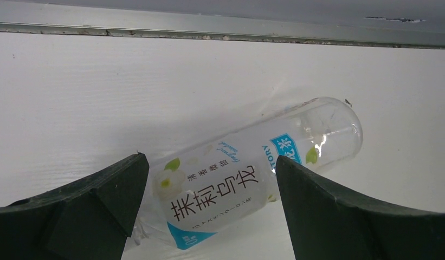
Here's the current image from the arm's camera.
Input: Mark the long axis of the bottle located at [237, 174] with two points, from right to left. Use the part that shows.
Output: [350, 107] and [121, 240]
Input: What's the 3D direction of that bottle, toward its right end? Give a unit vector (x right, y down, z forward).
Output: x=0.85, y=-0.43, z=0.31
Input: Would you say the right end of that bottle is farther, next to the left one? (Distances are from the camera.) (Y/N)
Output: Y
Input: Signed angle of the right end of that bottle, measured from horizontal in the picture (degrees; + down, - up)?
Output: -30
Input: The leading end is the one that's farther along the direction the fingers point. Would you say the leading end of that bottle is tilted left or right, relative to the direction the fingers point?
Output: Right
